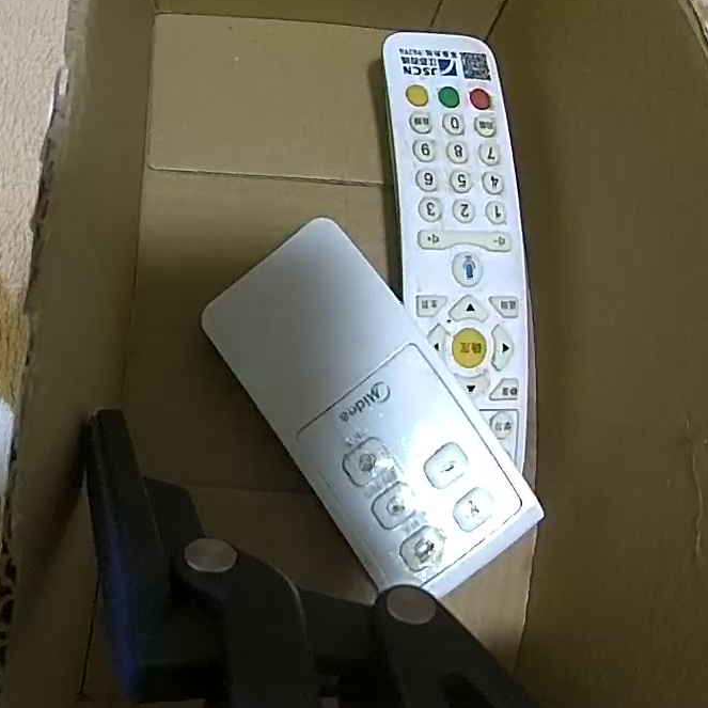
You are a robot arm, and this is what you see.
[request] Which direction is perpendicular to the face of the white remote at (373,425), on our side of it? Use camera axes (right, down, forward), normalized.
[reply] (0.02, -0.10, -0.99)
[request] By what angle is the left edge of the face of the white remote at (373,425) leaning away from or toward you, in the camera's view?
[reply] Toward by 3 degrees
